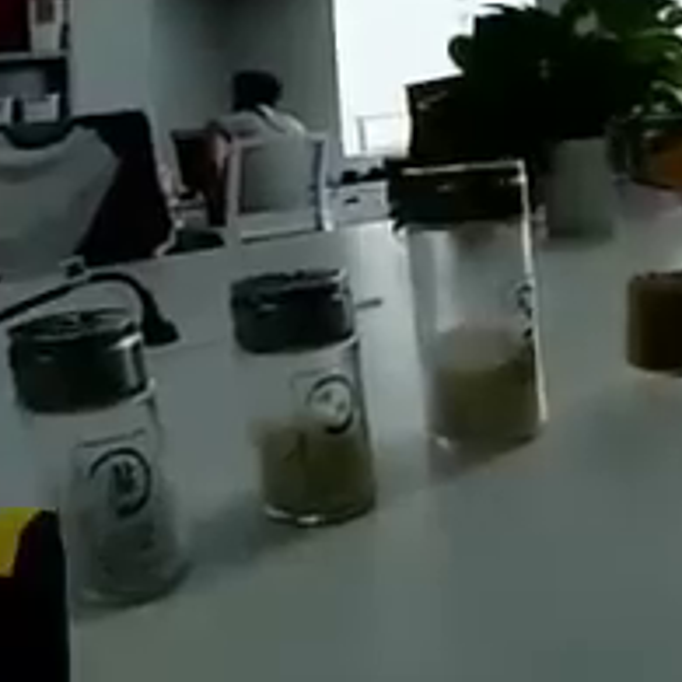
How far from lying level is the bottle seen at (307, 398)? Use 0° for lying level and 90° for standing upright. 87 deg
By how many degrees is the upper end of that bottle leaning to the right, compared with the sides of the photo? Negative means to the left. -9
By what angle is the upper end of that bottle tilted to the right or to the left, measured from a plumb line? Left by 1 deg
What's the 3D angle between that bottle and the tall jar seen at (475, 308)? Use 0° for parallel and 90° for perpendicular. 3 deg
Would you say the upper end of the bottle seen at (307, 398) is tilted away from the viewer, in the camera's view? No
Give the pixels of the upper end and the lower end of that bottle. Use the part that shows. (288, 271) and (330, 523)
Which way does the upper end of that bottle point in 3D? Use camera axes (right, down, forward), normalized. [-0.13, -0.97, -0.19]
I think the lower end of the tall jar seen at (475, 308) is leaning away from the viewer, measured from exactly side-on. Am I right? Yes
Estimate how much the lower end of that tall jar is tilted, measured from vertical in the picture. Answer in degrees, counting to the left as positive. -7
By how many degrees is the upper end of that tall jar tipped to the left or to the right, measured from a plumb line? Left by 2 deg
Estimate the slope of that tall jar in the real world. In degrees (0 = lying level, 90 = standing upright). 88 deg
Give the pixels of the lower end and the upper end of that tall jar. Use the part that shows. (492, 451) and (458, 164)
